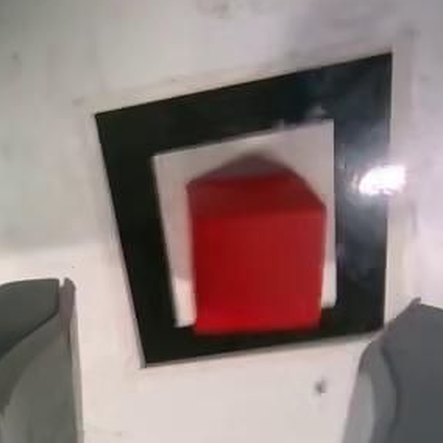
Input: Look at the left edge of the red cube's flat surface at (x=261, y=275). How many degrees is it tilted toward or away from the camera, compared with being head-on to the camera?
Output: 6 degrees toward
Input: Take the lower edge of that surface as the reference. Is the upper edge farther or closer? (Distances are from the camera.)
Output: closer
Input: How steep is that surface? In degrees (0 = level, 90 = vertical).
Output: 5 degrees
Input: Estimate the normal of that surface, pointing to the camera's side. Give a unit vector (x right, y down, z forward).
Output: (0.05, 0.27, -0.96)
